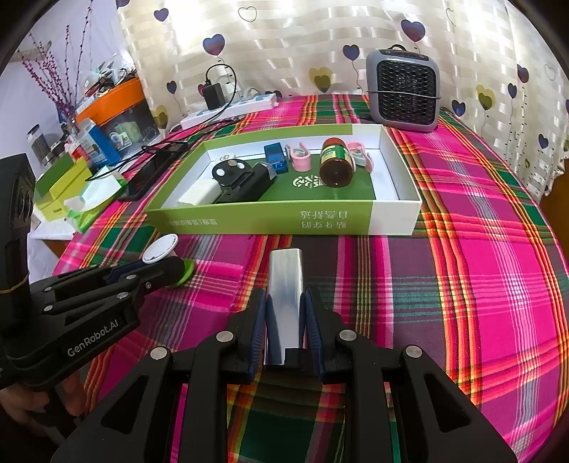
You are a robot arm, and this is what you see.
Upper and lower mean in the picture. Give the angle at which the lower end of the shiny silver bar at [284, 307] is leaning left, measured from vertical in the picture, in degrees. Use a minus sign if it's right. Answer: 2
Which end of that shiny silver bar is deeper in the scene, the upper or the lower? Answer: Upper.
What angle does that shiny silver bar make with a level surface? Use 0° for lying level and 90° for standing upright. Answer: 1°.
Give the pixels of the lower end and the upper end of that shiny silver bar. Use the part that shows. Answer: [282, 366] and [287, 248]
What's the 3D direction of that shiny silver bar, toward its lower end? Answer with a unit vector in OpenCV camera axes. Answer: (-0.03, 0.73, -0.69)
